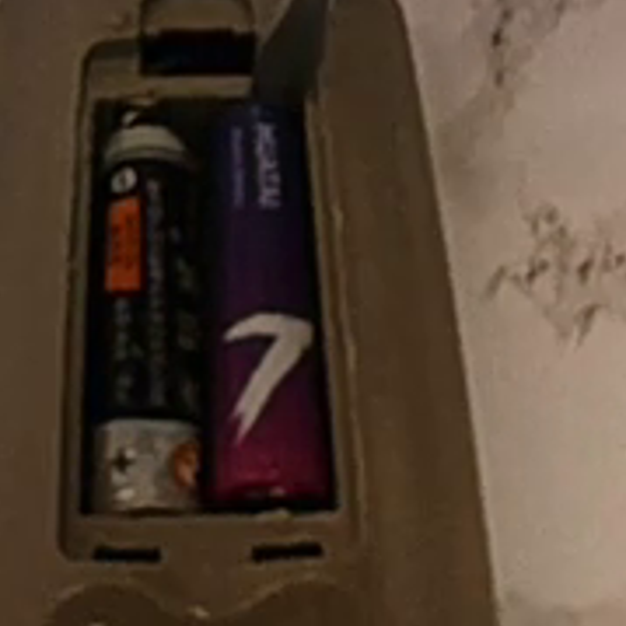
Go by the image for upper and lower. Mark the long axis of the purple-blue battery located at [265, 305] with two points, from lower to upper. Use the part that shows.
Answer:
[273, 507] and [255, 102]
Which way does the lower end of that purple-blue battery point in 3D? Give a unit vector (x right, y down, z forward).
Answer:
x=0.06, y=0.87, z=-0.50
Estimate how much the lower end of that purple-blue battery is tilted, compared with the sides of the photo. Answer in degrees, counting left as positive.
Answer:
-2
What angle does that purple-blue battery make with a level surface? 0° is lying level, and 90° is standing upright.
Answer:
3 deg.
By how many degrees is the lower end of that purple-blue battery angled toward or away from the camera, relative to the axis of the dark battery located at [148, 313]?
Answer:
0 deg.
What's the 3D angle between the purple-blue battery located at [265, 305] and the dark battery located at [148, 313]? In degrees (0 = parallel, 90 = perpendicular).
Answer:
1 deg.
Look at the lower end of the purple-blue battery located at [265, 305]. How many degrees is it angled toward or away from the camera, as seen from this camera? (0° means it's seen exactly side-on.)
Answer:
Toward by 31 deg.
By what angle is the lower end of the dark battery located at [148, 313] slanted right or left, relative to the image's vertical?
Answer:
0 deg.
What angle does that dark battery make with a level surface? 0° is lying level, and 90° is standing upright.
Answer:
3 deg.
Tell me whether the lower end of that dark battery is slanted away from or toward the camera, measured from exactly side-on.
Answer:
Toward.
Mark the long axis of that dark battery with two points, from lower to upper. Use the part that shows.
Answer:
[148, 513] and [149, 113]
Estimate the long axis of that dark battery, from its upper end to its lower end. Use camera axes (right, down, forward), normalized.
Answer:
x=0.07, y=0.87, z=-0.49
